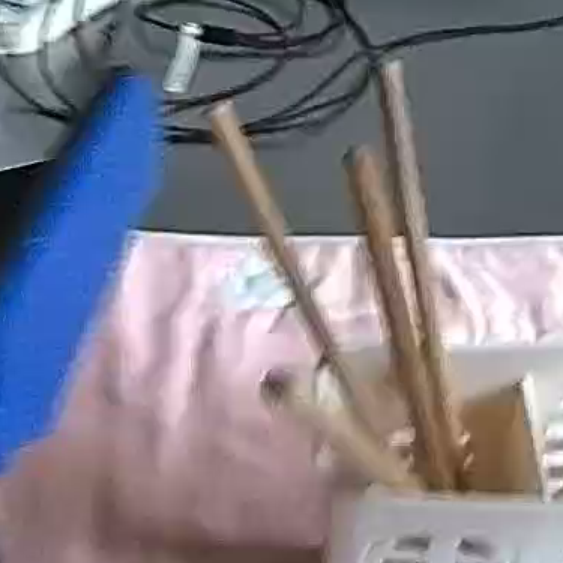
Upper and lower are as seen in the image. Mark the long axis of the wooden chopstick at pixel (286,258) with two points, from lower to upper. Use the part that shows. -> (359,411) and (219,102)
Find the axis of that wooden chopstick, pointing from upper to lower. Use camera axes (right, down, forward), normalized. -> x=0.37, y=0.87, z=0.32
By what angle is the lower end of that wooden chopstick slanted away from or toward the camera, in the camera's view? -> Away from the camera by 18 degrees
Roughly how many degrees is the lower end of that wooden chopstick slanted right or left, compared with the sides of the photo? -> Right by 24 degrees
